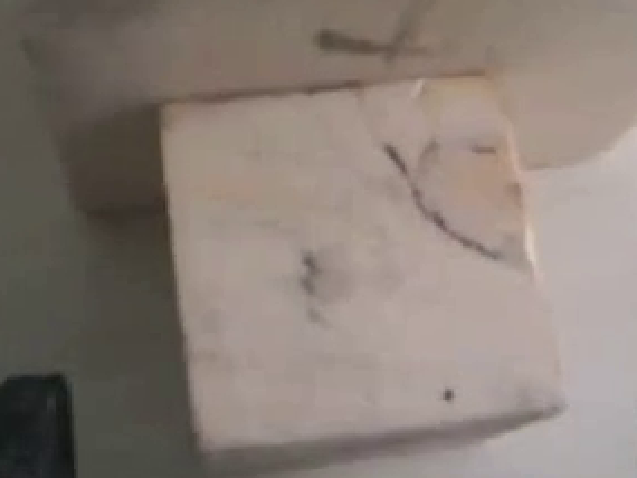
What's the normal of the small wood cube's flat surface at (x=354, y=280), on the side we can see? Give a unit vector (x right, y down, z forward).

x=0.11, y=-0.26, z=-0.96

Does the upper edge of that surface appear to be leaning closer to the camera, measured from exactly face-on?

no

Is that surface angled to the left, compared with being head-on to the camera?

no

